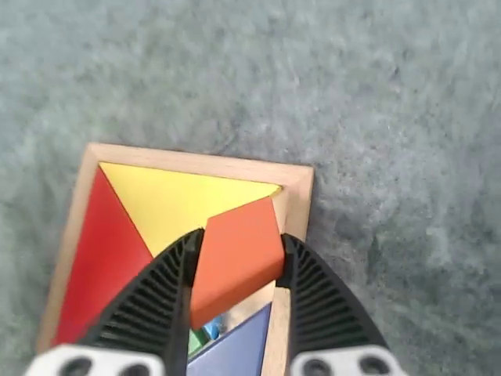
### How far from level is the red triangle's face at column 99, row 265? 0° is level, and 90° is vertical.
1 deg

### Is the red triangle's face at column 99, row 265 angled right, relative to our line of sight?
no

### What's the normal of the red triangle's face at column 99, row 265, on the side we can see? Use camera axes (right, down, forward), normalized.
[-0.26, -0.22, -0.94]

